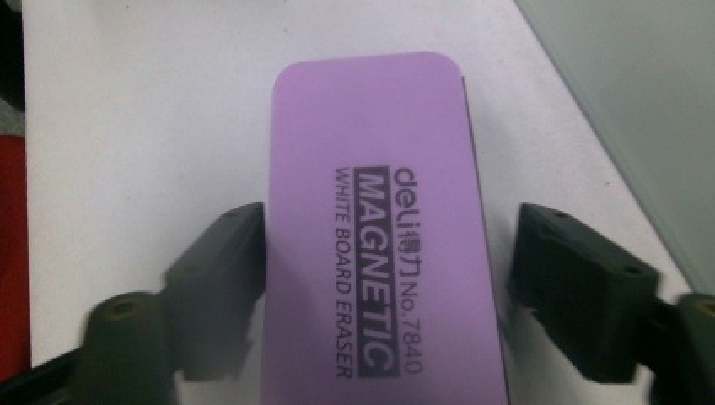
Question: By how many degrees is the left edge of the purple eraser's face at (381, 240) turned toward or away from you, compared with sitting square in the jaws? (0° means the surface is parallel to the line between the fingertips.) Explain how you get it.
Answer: Normal (right, down, forward): [-0.10, -0.28, -0.95]
Line between the fingertips: [1.00, 0.01, 0.01]
Result: Away by 7°.

